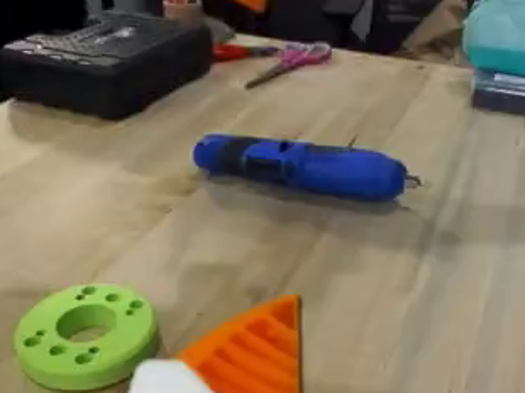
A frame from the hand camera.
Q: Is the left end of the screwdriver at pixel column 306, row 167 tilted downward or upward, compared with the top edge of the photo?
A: up
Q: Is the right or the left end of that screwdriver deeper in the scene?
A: left
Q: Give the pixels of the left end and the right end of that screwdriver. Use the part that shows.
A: column 193, row 149 and column 418, row 185
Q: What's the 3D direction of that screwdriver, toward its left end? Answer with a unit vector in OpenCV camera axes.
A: x=-0.92, y=-0.16, z=0.35
